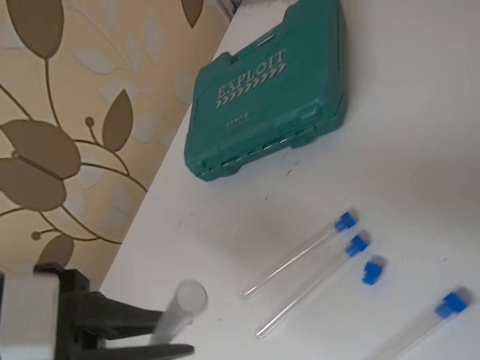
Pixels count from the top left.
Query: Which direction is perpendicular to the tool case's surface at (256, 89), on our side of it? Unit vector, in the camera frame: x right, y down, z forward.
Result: x=-0.57, y=-0.48, z=-0.67
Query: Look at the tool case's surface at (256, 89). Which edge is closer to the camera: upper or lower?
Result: Lower
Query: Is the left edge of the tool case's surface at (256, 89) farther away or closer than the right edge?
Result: Farther away
